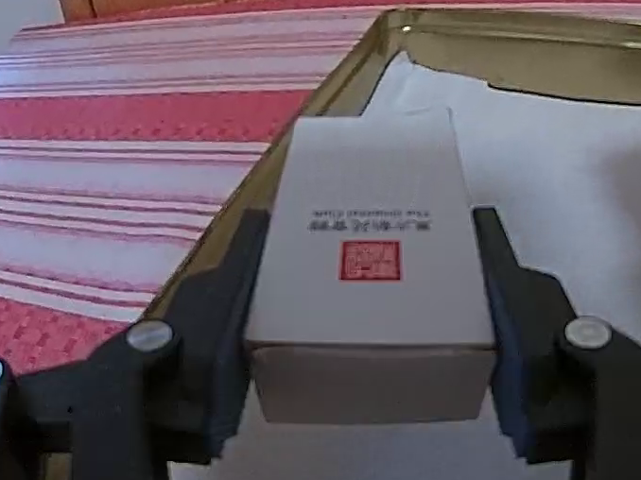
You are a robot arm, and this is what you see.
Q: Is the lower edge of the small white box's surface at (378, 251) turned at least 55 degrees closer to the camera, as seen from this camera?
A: No
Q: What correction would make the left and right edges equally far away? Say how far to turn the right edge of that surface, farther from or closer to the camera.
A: 0 degrees
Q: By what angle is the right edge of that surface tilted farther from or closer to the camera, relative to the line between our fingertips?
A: 1 degree closer
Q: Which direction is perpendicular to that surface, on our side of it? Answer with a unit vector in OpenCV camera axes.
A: [-0.06, -0.74, -0.67]
